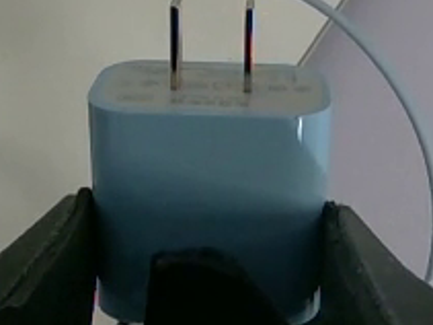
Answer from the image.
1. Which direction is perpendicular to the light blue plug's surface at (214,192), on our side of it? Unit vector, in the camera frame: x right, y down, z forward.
[-0.02, 0.43, -0.90]
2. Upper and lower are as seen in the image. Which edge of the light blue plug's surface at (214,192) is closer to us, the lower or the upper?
upper
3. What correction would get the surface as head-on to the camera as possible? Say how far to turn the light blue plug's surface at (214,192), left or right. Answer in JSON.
{"turn": "right", "degrees": 1}
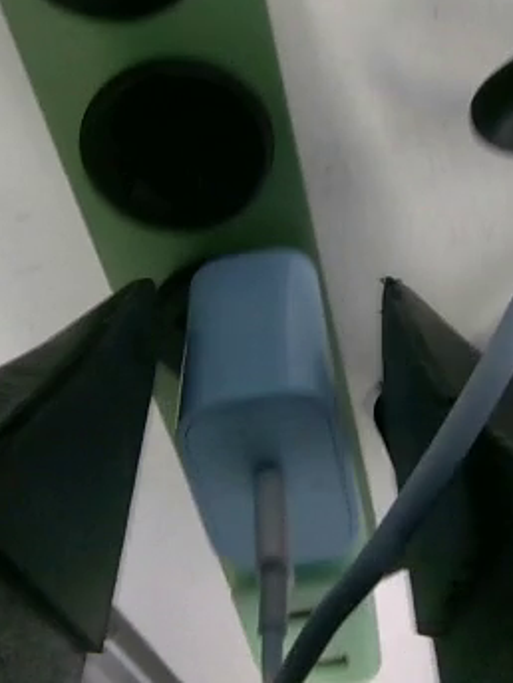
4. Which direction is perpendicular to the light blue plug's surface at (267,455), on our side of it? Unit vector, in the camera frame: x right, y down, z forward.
[0.09, 0.58, -0.81]
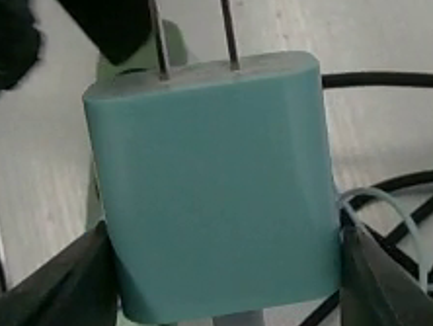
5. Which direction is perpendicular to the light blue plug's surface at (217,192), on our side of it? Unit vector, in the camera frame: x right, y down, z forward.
[0.02, 0.24, -0.97]
